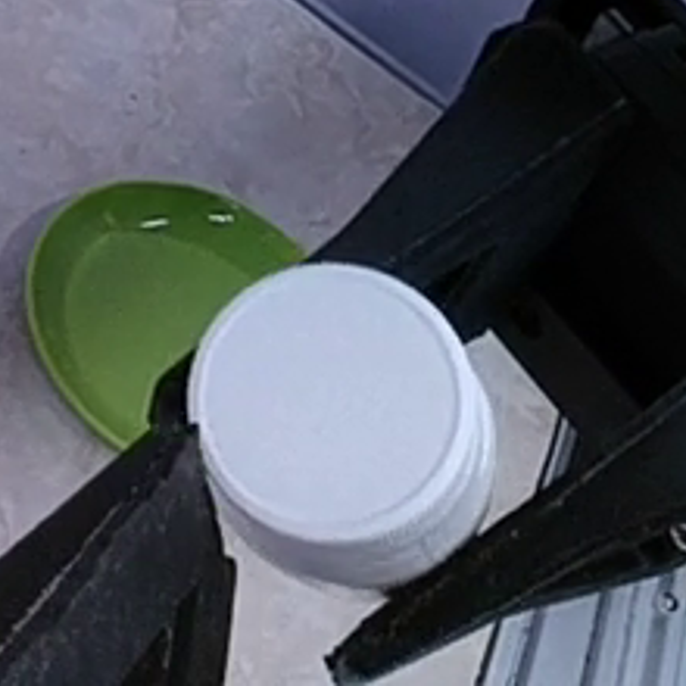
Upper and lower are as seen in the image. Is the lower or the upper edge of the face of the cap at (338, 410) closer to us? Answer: the lower edge
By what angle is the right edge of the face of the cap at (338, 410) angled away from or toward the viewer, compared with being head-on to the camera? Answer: toward the viewer by 3 degrees
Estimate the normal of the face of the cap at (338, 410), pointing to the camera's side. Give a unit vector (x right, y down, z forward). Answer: [-0.05, -0.34, -0.94]
